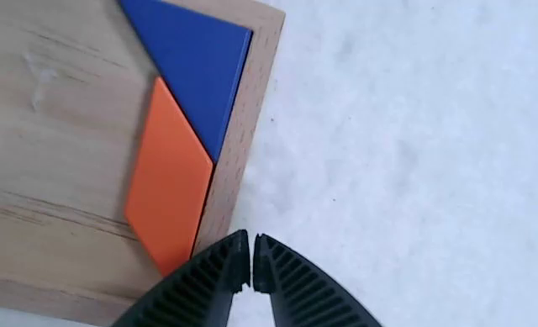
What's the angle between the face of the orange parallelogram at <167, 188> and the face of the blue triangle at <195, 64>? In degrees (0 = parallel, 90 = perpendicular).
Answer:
2°
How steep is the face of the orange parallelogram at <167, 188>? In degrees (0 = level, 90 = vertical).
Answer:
6°
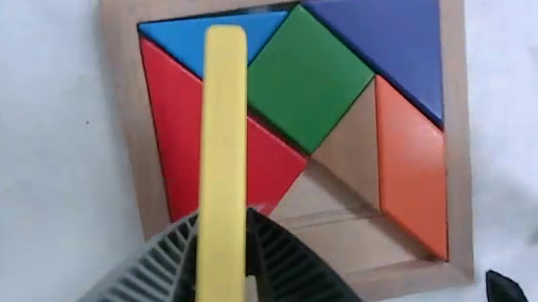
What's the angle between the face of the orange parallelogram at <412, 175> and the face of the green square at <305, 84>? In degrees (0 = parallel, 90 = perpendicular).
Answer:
1°
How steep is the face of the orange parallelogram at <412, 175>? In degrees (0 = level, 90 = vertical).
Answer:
1°
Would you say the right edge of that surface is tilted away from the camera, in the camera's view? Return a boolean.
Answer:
true
